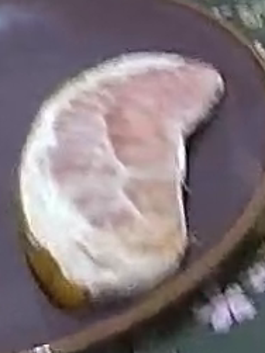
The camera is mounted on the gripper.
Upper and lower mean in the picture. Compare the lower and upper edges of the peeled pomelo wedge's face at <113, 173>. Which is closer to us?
The lower edge.
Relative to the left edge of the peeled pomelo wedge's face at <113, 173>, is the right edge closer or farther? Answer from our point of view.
Farther.
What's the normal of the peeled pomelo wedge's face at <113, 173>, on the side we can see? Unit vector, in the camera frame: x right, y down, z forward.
[0.11, -0.76, -0.65]
